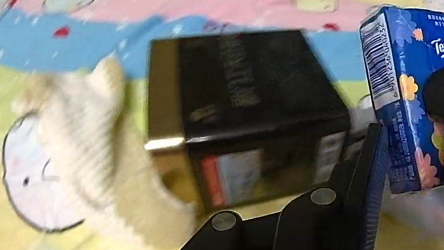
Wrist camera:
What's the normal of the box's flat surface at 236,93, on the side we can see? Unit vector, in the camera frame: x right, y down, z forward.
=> [-0.06, -0.67, -0.74]
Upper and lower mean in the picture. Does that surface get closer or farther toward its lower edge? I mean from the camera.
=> Closer
